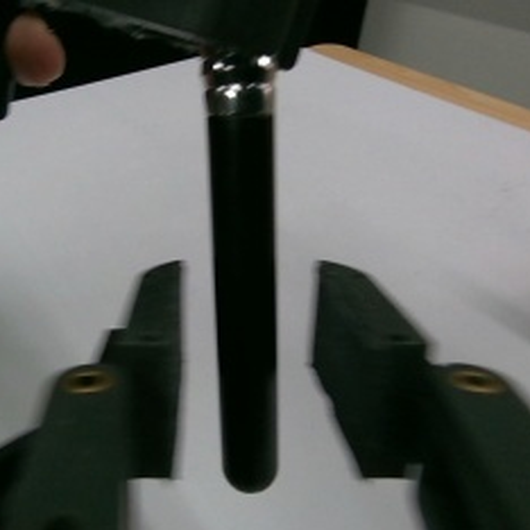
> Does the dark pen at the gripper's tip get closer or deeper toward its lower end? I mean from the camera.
Deeper
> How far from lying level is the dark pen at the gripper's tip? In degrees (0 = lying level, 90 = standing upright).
68 deg
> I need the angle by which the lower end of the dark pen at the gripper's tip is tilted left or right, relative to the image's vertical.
Right by 2 deg
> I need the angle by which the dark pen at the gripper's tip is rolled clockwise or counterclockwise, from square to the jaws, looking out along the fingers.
Counterclockwise by 3 deg
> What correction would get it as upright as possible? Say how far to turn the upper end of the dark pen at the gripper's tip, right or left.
Turn it right by 4 deg
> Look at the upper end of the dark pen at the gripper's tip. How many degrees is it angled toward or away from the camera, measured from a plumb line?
Away by 22 deg
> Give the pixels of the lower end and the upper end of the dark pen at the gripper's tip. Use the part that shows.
251,490 and 238,53
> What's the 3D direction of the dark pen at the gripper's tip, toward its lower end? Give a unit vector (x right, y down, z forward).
(0.01, 0.95, 0.32)
